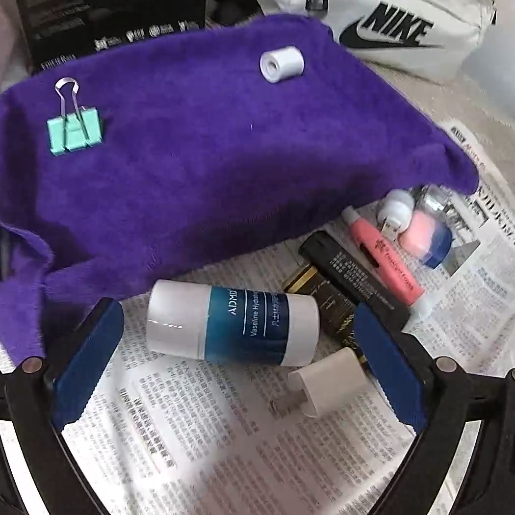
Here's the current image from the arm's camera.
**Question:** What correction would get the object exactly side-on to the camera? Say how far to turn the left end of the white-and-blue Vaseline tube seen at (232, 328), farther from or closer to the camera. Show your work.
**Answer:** Ends: left (146, 313); right (319, 337)
Axis, right to left (right, down, forward): x=-0.98, y=-0.14, z=-0.10
Result: turn it 3 deg farther from the camera

